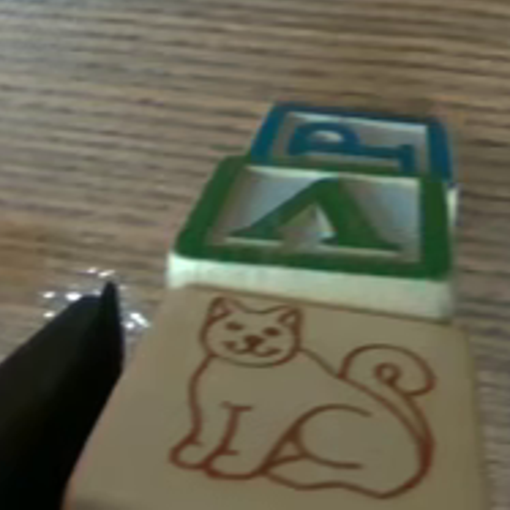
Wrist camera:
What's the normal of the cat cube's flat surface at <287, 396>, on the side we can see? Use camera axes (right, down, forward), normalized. (0.05, -0.84, -0.53)
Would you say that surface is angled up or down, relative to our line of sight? up
